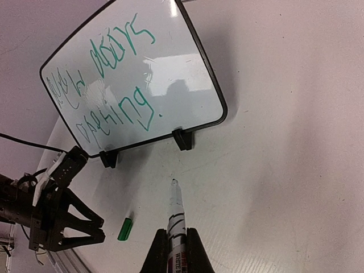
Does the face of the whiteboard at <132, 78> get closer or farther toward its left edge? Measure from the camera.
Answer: Farther.
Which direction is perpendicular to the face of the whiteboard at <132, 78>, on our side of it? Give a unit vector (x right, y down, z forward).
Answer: x=-0.27, y=0.51, z=-0.82
